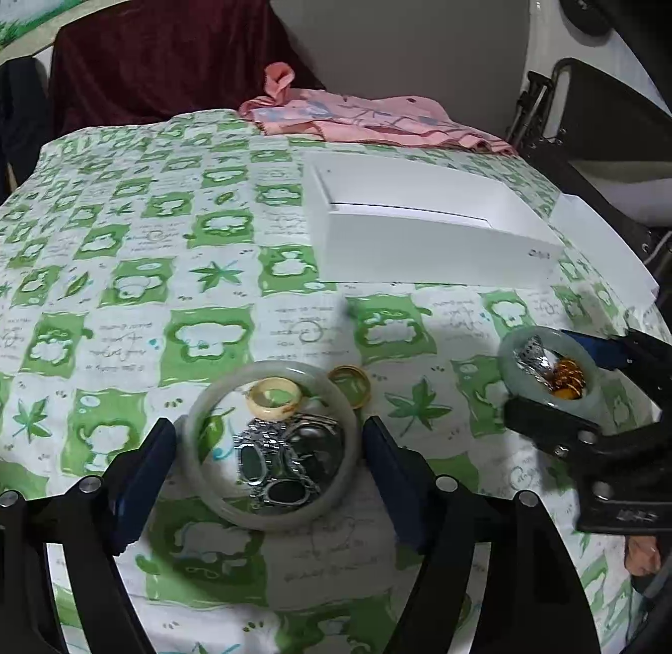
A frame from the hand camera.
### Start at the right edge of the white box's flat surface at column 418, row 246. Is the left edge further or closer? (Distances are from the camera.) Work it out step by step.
Normal (right, down, forward): (0.19, 0.77, -0.60)
Result: Closer.

